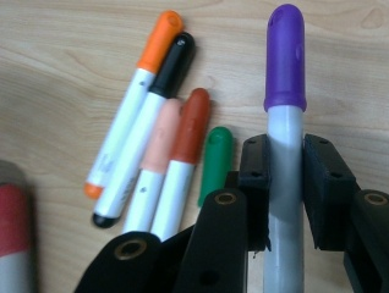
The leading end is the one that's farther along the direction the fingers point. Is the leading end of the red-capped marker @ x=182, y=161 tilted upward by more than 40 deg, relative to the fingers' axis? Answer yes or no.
Yes

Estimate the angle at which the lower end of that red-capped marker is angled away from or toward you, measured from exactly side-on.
Toward me by 2 deg

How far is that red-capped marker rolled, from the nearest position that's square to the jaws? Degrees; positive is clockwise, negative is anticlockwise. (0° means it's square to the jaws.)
14

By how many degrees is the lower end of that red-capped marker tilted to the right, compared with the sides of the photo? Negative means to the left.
-16

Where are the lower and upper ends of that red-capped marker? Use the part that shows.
x=161, y=239 and x=203, y=89

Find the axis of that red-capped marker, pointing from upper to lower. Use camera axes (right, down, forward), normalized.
[-0.26, 0.96, -0.10]

